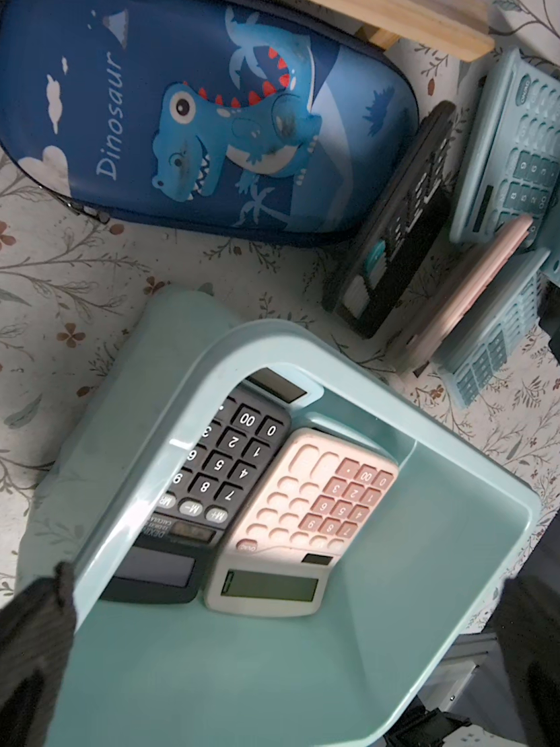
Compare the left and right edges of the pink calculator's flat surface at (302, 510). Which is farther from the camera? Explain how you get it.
Normal (right, down, forward): [0.41, 0.49, -0.77]
Result: Right.
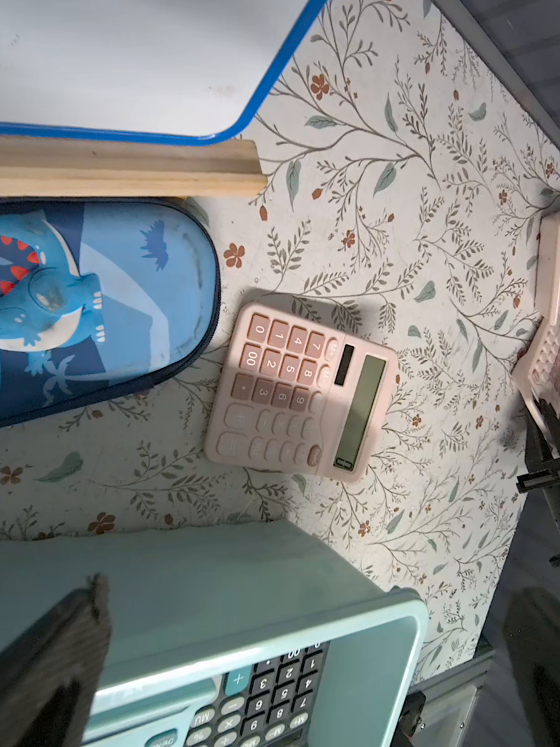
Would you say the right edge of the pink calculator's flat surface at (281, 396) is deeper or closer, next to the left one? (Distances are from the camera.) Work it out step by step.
Normal (right, down, forward): [0.41, 0.24, -0.88]
Result: Deeper.
